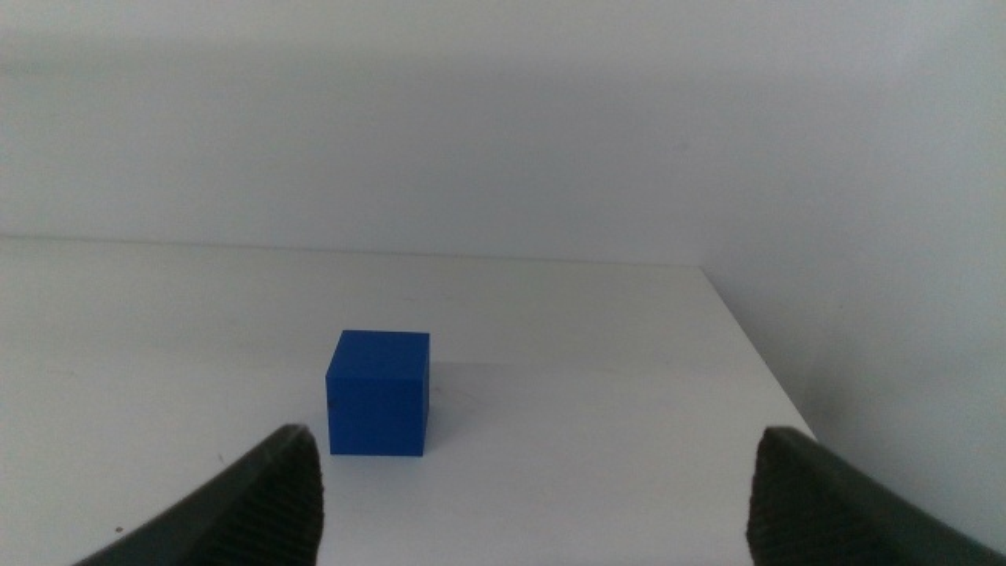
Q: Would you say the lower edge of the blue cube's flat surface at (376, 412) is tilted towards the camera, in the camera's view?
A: No
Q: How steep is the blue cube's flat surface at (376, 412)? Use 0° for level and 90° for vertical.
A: 87°
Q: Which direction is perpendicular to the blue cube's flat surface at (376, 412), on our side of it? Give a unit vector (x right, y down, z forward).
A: (0.04, 0.45, -0.89)
